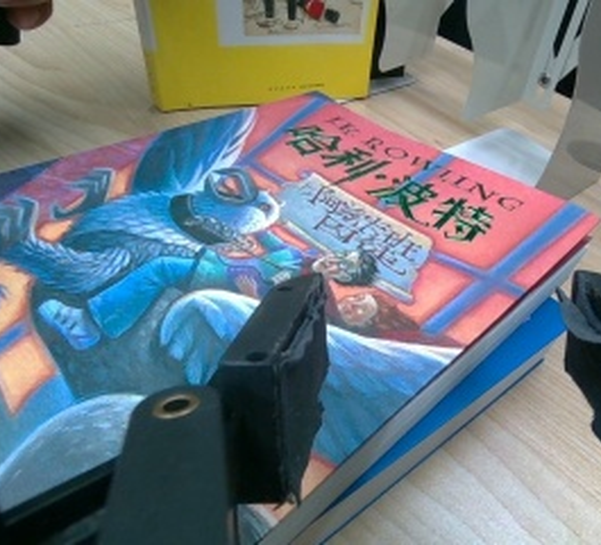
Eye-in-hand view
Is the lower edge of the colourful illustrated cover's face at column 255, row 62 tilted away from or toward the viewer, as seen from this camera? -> away
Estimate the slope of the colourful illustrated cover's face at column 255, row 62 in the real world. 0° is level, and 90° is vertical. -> 88 degrees
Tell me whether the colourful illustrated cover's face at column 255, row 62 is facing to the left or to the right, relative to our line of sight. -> right
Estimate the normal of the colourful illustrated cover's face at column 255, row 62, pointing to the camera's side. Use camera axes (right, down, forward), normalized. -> (0.35, 0.66, -0.67)
